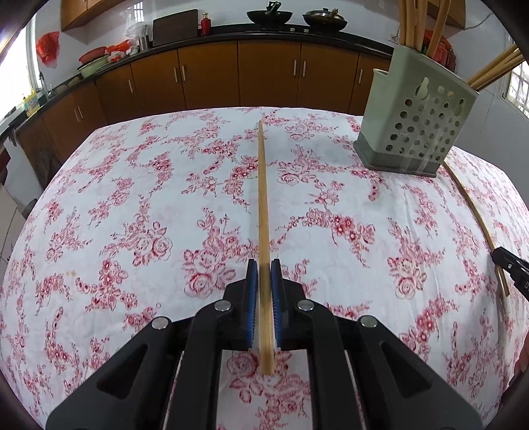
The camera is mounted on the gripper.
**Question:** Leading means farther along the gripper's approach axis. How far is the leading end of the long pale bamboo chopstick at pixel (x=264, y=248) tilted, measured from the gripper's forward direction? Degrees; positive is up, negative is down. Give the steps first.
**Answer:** Ends: upper (x=261, y=120); lower (x=267, y=374)
Axis, lower to upper (right, down, forward): [-0.02, -0.77, 0.64]
Fingers: [-0.01, -0.26, 0.96]
Result: 35

